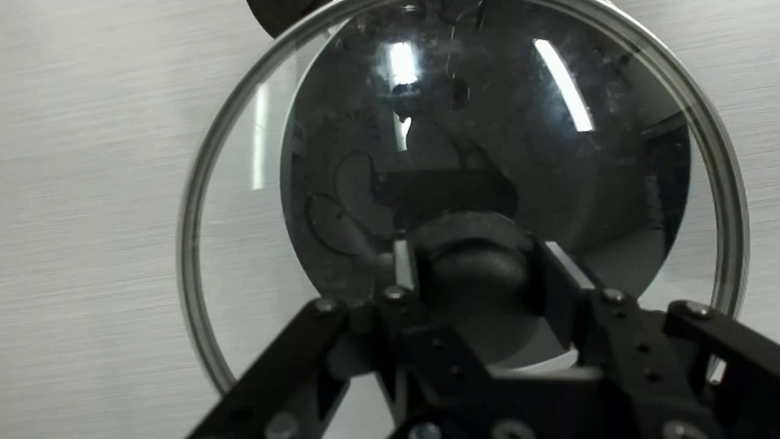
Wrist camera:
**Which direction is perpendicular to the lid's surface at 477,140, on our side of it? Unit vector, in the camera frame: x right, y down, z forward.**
[-0.02, 0.15, -0.99]

